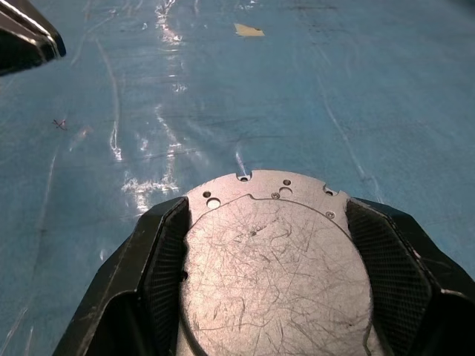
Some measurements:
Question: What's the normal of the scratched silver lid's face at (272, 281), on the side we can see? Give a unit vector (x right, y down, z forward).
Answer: [-0.04, -0.68, -0.73]

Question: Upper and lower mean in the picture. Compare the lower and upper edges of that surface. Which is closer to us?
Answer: Lower.

